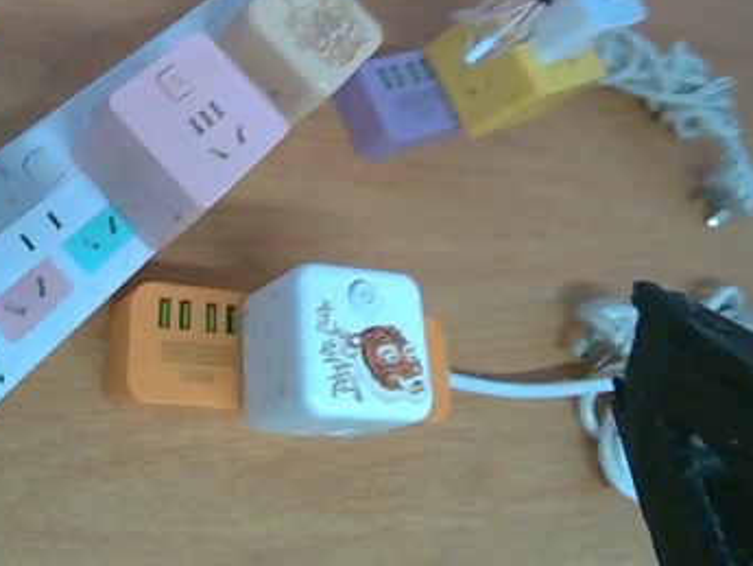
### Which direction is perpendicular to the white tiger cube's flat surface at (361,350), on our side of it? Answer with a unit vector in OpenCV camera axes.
(0.51, -0.25, -0.82)

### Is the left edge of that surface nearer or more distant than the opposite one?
nearer

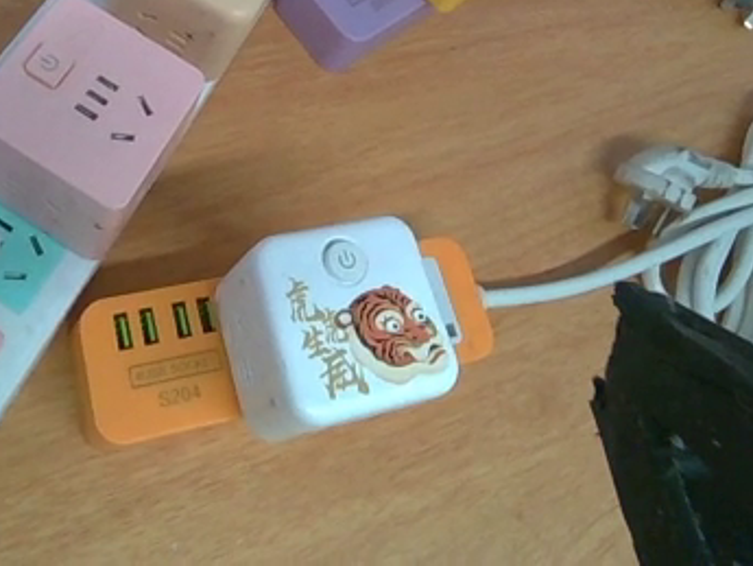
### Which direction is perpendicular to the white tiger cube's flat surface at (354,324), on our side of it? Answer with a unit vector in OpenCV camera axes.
(0.39, -0.24, -0.89)

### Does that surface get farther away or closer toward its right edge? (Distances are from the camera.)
farther away

